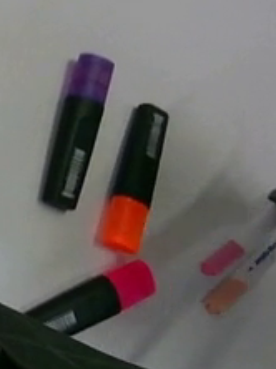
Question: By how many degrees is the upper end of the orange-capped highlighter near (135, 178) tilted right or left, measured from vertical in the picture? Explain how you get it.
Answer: Ends: upper (153, 104); lower (117, 251)
Result: Right by 14°

